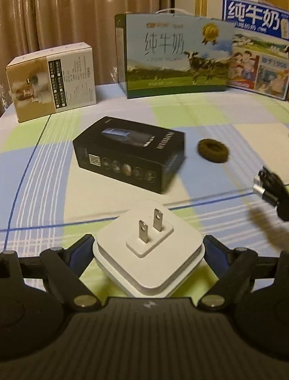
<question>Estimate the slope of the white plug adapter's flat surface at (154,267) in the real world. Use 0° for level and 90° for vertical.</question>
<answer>4 degrees</answer>
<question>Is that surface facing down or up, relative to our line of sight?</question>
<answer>Up</answer>
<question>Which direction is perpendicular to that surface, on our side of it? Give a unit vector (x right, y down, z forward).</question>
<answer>x=0.04, y=-0.74, z=-0.67</answer>
